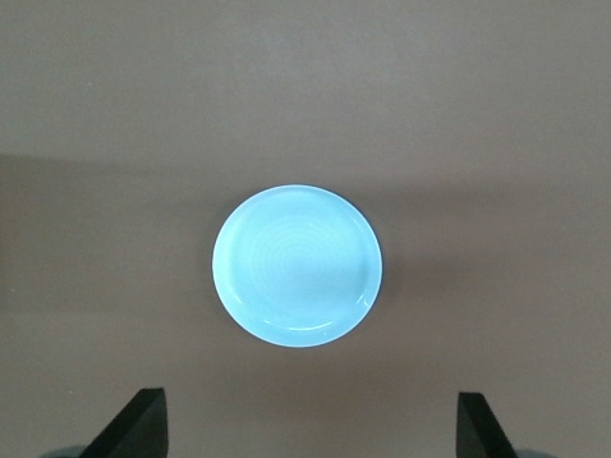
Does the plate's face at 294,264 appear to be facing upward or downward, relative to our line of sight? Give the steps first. Normal (right, down, forward): x=-0.08, y=0.20, z=-0.98
Result: downward
